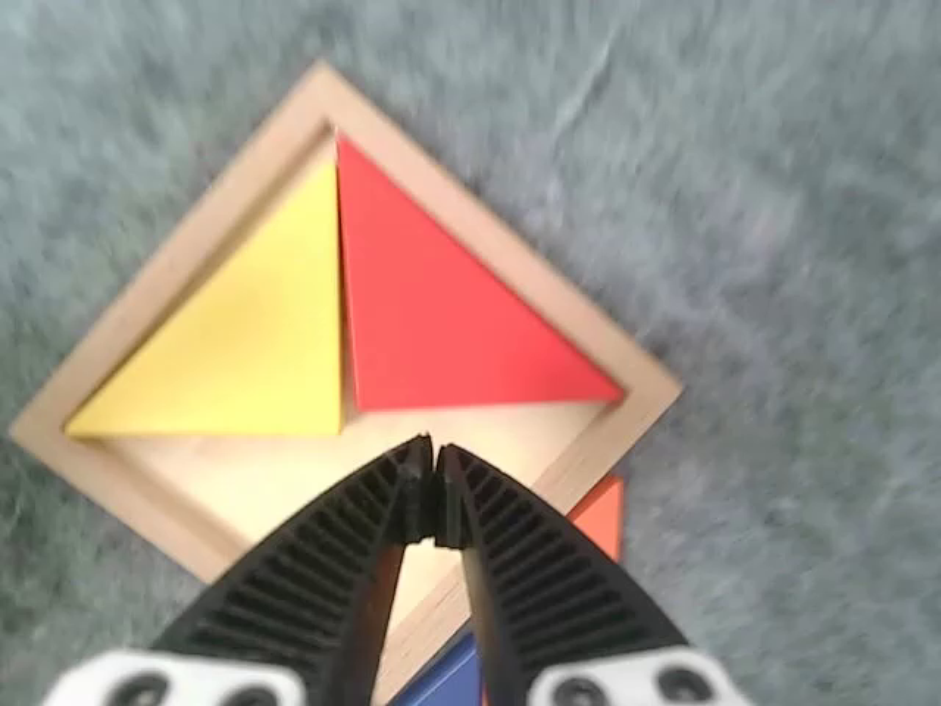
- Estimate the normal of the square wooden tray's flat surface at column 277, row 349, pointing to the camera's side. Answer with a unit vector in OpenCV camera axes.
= x=0.05, y=0.16, z=-0.99
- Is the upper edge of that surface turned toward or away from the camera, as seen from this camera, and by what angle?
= 9° toward
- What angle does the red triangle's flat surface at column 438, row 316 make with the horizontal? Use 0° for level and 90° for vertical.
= 1°
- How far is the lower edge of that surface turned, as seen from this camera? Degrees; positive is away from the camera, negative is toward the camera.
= 7
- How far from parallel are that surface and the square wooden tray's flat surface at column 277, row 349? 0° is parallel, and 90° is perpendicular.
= 1°
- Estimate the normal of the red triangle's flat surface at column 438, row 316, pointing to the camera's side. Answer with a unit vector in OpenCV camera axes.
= x=0.04, y=0.17, z=-0.98
